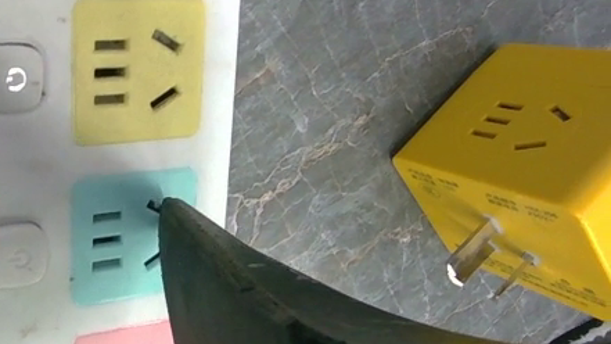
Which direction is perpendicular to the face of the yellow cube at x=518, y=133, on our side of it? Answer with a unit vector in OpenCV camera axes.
x=-0.44, y=-0.64, z=-0.63
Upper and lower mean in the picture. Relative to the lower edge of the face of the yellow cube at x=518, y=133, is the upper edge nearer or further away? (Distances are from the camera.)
Further away
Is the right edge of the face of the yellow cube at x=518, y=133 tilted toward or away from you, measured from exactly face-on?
Toward me
